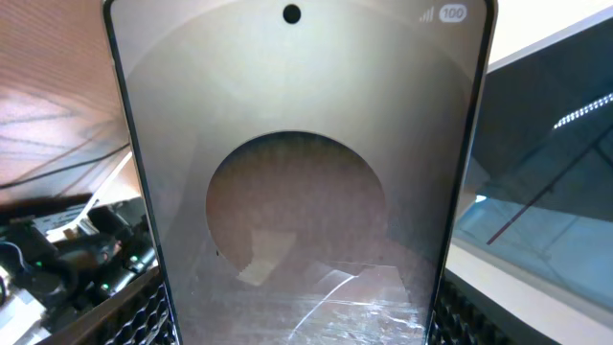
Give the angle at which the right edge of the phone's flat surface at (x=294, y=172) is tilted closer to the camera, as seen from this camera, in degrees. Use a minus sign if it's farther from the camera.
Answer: 5
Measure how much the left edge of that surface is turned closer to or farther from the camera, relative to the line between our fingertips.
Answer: 2° farther
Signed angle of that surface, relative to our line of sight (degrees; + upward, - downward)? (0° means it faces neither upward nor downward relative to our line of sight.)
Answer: -21
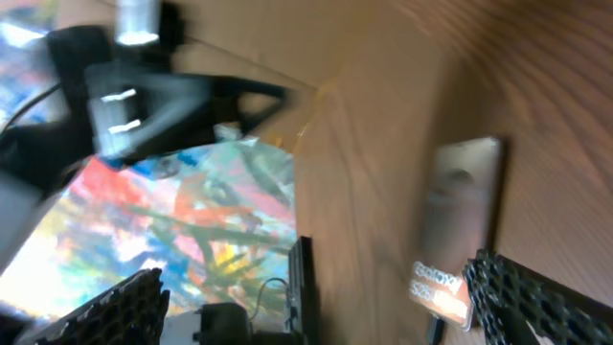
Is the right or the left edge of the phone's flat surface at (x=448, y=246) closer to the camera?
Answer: right
